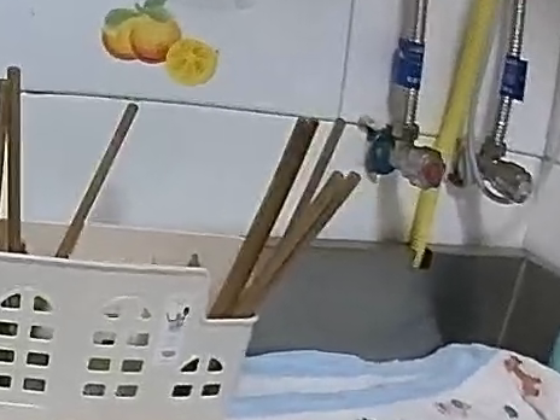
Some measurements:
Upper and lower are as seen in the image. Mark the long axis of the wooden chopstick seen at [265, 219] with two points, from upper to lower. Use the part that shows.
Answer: [309, 117] and [217, 319]
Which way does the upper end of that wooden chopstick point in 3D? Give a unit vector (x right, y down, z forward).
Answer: [0.41, -0.84, -0.36]
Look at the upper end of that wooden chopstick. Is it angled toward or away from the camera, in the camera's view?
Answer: Toward
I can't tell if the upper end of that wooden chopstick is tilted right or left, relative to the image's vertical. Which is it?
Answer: Right
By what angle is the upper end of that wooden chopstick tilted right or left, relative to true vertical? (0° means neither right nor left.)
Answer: Right by 13°
